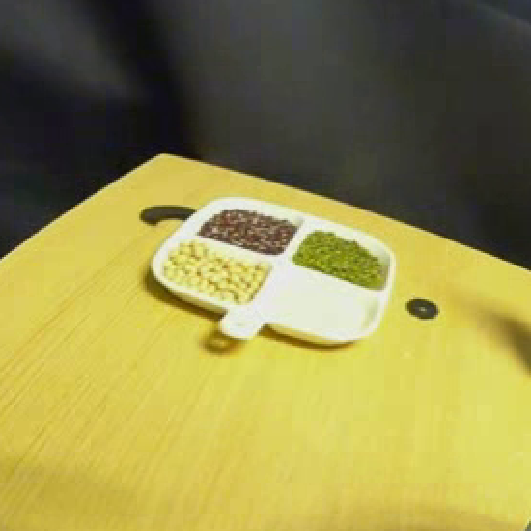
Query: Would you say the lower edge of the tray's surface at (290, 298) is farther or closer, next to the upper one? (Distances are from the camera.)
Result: closer
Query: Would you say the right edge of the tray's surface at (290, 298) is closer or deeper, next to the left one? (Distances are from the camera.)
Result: deeper
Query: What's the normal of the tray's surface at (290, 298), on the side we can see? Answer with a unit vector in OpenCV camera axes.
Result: x=0.23, y=-0.82, z=-0.53
